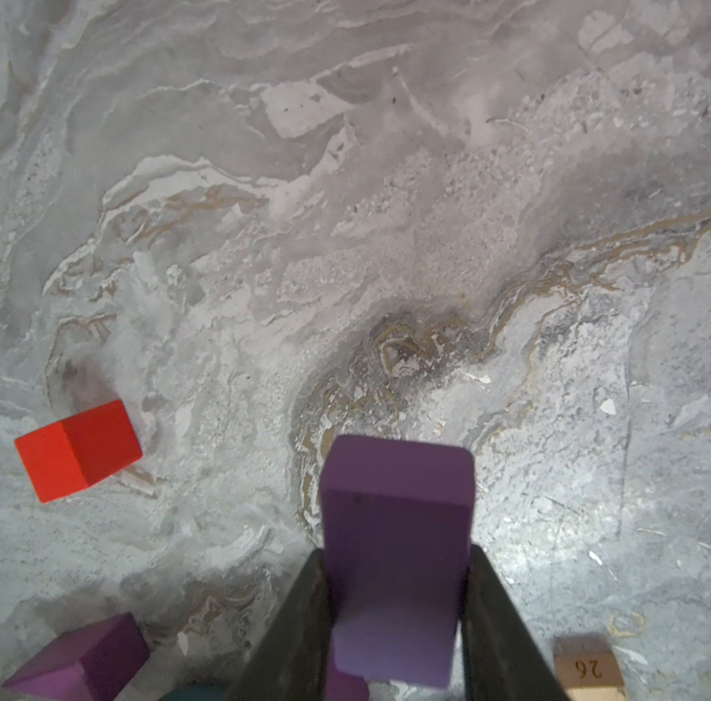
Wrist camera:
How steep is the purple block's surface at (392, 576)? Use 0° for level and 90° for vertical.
16 deg
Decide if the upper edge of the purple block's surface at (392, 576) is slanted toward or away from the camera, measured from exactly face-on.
toward
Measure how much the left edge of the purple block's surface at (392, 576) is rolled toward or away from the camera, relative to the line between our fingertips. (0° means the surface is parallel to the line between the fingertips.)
6 deg away
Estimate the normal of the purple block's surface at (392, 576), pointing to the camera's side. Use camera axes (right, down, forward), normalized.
(-0.22, 0.43, -0.88)
